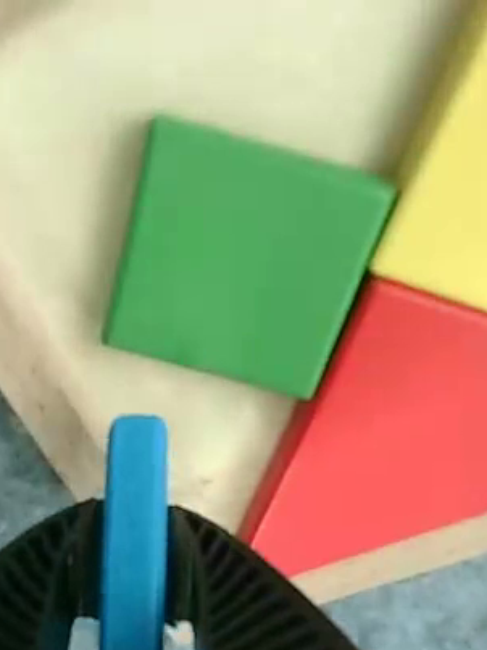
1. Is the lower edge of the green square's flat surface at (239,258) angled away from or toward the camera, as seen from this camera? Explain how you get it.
Normal (right, down, forward): [0.03, 0.41, -0.91]
Result: Away.
